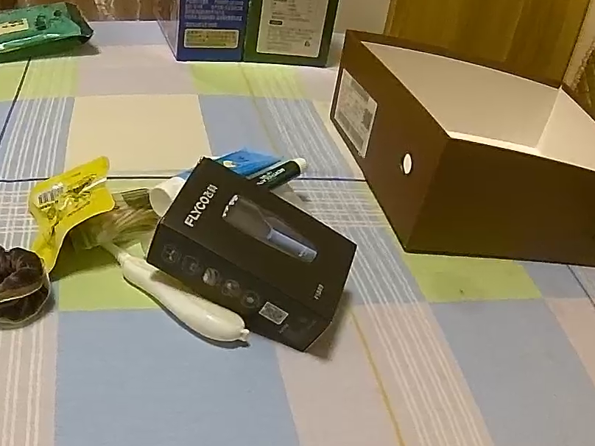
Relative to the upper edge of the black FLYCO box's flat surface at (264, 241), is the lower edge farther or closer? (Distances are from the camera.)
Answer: Closer.
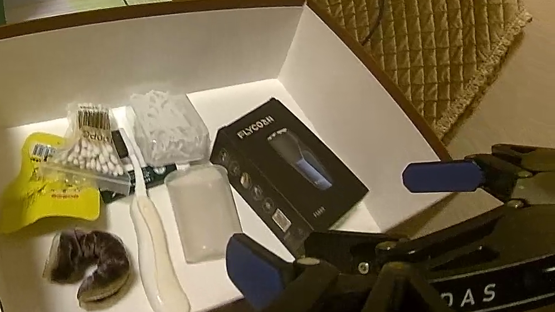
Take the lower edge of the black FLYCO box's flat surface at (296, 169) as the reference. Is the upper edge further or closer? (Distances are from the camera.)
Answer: Further.
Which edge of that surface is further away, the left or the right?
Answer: Right.
